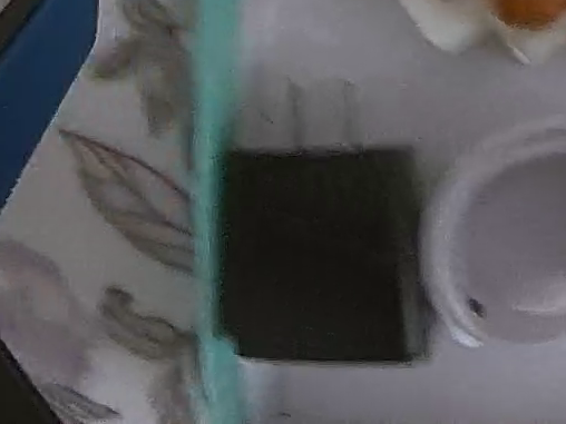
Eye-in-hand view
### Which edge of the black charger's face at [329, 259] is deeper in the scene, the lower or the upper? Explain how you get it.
Normal (right, down, forward): [-0.29, 0.15, -0.95]
Result: lower

